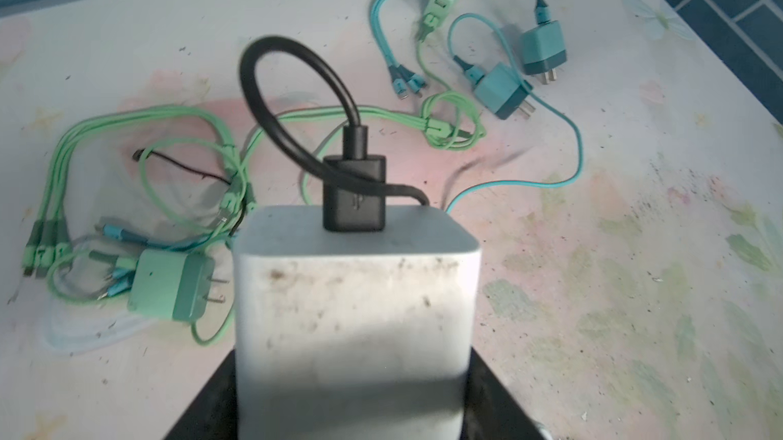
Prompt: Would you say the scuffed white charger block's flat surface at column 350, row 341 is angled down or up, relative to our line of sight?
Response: Down.

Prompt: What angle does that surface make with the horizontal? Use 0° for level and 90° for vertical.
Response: 34 degrees.

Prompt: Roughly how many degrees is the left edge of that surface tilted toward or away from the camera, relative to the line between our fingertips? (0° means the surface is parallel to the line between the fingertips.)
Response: 5 degrees toward the camera.

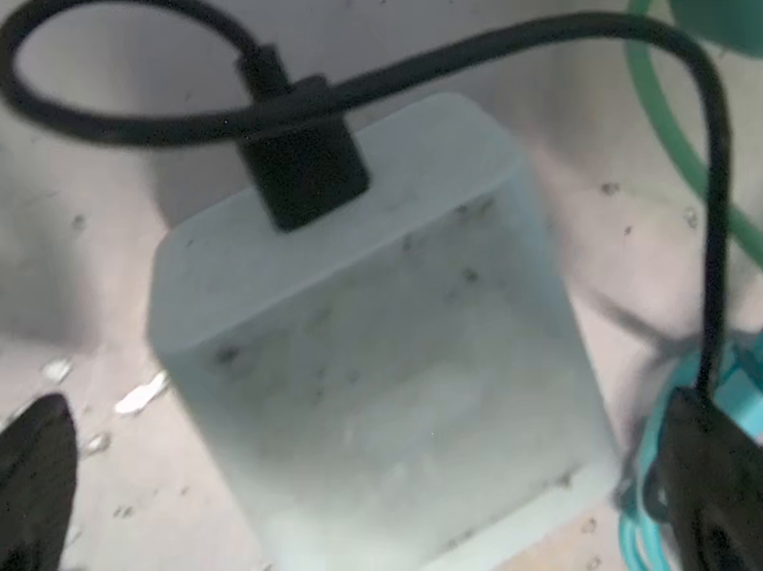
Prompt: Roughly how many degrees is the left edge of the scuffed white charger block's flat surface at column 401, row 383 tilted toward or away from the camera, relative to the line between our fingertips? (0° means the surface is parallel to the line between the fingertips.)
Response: 13 degrees toward the camera.

